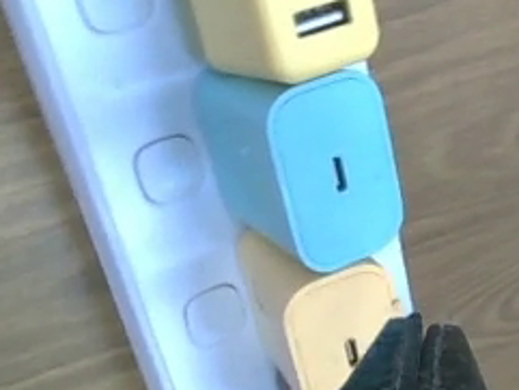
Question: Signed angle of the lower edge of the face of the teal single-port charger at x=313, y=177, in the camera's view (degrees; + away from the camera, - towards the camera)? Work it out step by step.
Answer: Normal (right, down, forward): x=0.41, y=0.23, z=-0.88
Result: 14

